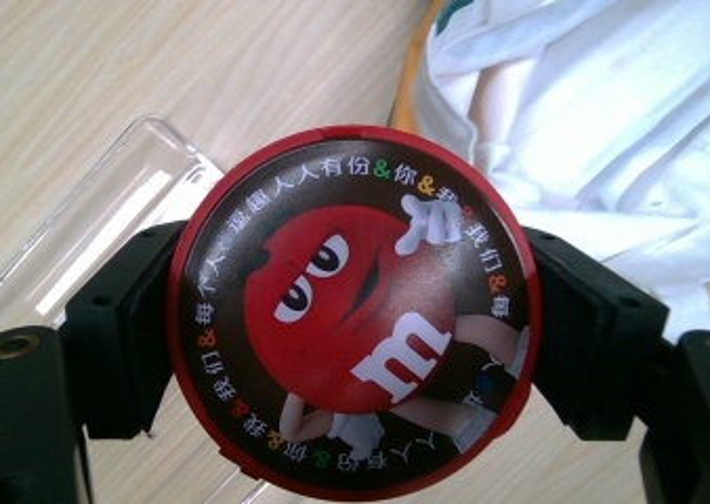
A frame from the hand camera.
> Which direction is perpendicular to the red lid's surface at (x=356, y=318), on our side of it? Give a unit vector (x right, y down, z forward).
(0.05, 0.07, -1.00)
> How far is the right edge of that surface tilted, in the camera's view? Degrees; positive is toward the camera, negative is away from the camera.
-3
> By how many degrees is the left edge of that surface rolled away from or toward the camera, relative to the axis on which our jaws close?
Away from the camera by 3°.
